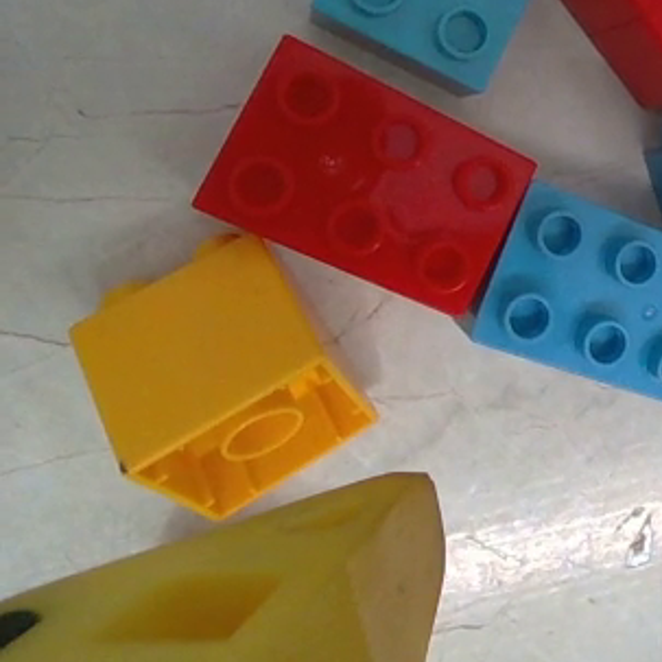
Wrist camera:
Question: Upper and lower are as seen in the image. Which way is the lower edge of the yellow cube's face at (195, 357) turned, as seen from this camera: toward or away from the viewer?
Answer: toward

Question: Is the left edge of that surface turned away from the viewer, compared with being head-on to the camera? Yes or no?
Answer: yes

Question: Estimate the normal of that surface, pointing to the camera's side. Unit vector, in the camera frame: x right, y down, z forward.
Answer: [-0.32, -0.42, -0.85]

